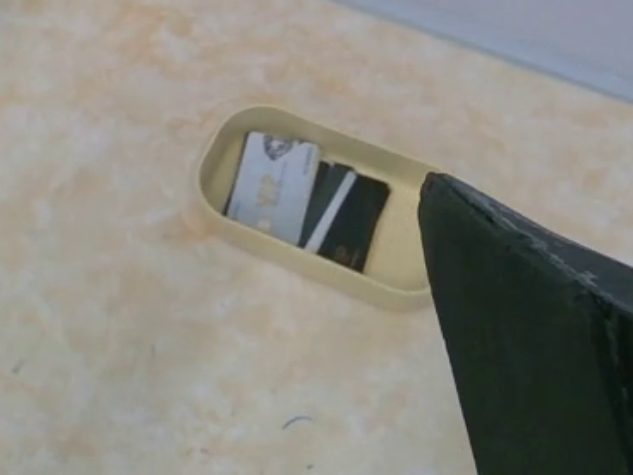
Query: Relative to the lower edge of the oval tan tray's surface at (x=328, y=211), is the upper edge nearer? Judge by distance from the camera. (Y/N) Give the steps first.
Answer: Normal (right, down, forward): x=0.20, y=-0.37, z=-0.91
Result: N
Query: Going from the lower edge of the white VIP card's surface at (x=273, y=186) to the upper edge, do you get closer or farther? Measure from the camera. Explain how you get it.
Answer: Normal (right, down, forward): x=0.08, y=-0.41, z=-0.91
Result: farther
